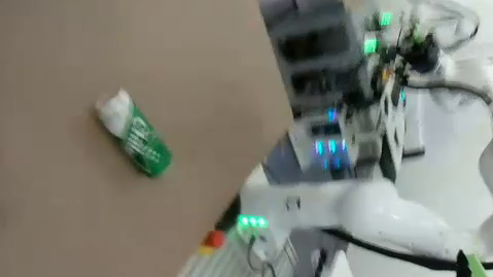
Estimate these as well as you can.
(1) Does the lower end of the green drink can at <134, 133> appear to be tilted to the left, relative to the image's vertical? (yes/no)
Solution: No.
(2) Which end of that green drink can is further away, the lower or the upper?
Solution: The lower end.
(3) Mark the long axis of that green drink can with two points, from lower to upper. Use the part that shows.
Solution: <163, 171> and <106, 94>
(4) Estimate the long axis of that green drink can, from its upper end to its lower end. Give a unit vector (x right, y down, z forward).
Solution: (0.42, 0.72, 0.55)
